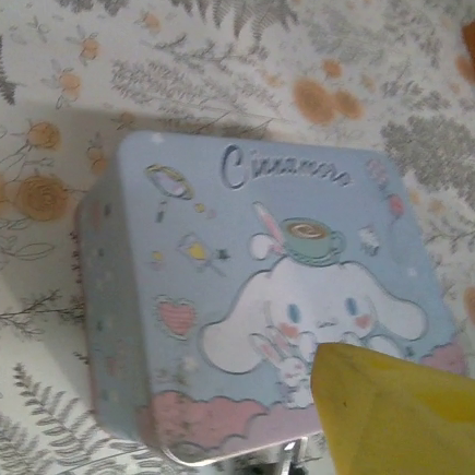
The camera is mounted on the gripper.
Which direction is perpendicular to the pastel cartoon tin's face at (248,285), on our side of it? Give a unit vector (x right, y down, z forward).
[0.57, -0.29, -0.76]
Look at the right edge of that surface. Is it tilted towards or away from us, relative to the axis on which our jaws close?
Away from us
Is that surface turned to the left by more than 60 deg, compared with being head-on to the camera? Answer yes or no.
No
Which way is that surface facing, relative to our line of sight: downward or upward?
Upward
